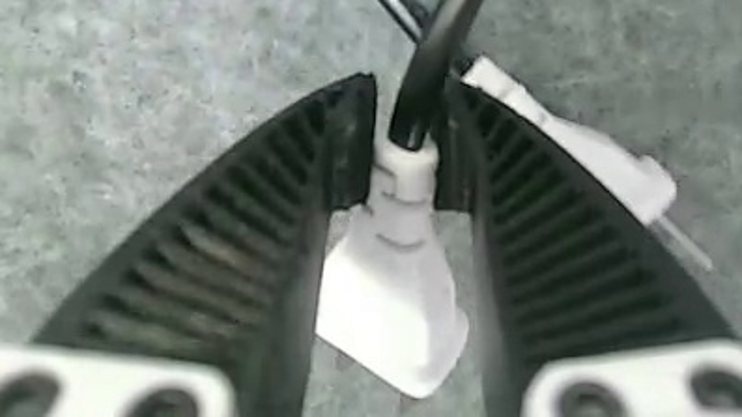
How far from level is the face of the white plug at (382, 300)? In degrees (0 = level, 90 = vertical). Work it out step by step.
Normal (right, down, forward): (-0.21, 0.51, -0.83)
Up: (-0.08, 0.35, -0.93)
Result: 14°
